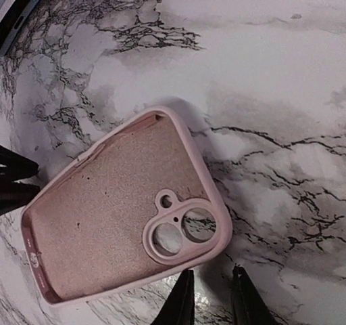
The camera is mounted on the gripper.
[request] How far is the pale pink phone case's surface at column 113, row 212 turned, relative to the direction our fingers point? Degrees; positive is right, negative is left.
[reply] -18
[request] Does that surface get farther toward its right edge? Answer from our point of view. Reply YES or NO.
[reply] NO
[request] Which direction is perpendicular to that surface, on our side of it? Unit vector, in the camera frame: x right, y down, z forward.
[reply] [-0.42, -0.09, -0.90]
